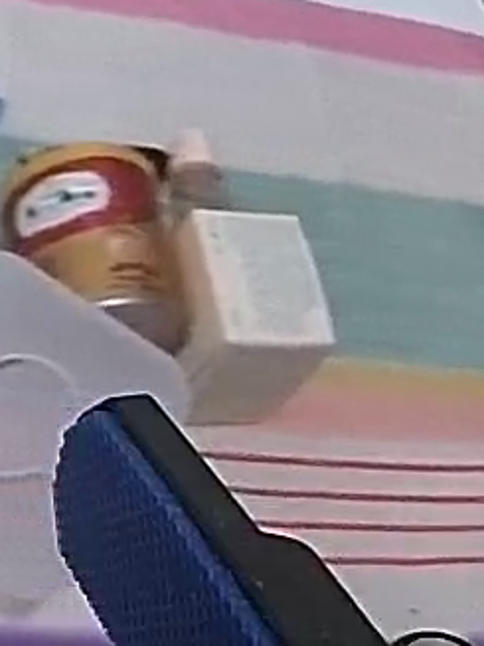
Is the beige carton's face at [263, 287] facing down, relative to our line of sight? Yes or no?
no
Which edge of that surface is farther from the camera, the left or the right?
right
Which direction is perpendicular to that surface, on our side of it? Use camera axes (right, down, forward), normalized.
(0.42, -0.51, -0.75)
